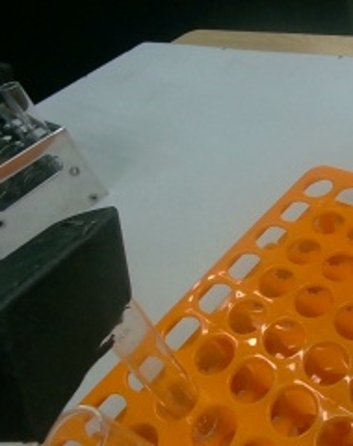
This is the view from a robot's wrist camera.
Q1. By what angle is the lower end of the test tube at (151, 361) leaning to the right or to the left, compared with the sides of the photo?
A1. 34 degrees right

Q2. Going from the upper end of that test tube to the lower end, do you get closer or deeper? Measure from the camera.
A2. Deeper

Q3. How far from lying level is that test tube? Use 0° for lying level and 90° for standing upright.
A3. 83 degrees

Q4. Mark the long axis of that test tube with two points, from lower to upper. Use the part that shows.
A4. (186, 414) and (117, 310)

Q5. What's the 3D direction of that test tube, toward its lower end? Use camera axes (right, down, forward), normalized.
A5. x=0.29, y=0.75, z=0.59

